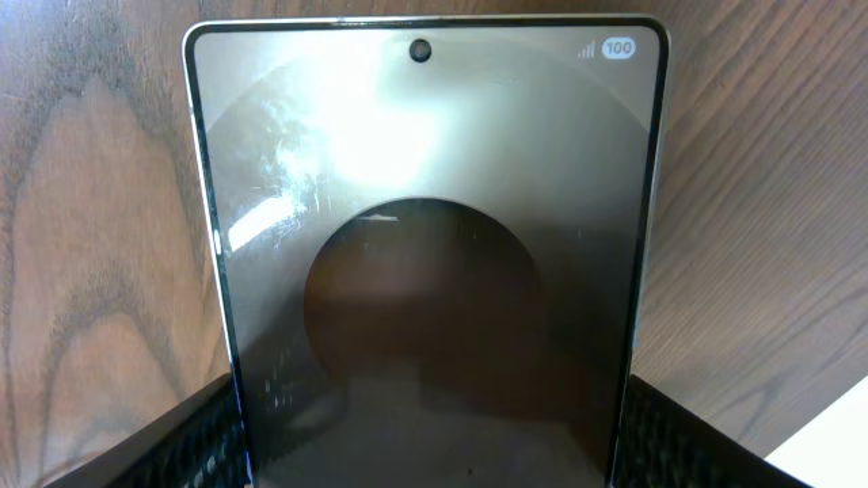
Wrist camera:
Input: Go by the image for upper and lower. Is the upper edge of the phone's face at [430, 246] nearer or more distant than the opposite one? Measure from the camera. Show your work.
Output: Normal (right, down, forward): (-0.06, 0.28, -0.96)
Result: nearer
